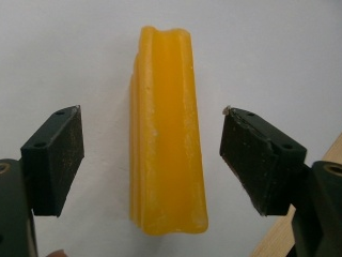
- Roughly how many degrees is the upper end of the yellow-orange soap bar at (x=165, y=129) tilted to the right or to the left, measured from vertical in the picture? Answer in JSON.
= {"direction": "left", "degrees": 3}
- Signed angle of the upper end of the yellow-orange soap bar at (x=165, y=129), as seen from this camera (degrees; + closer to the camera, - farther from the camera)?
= -20
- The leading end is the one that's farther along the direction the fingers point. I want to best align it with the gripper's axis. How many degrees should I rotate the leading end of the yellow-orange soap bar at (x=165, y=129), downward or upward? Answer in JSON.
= {"turn": "down", "degrees": 56}
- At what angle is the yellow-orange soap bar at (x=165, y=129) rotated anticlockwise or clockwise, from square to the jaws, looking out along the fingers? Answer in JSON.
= {"direction": "anticlockwise", "degrees": 1}
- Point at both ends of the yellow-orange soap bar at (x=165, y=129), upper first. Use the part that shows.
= (x=160, y=25) and (x=170, y=234)
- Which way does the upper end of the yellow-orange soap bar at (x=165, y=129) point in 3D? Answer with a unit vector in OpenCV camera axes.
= [-0.05, -0.96, 0.29]
